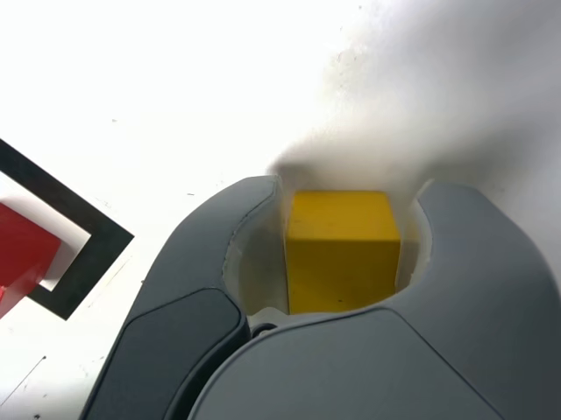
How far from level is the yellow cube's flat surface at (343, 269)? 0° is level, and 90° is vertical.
7°.
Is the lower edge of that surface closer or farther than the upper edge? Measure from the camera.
Farther.
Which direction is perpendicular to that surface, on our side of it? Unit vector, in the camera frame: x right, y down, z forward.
[-0.11, 0.36, -0.93]
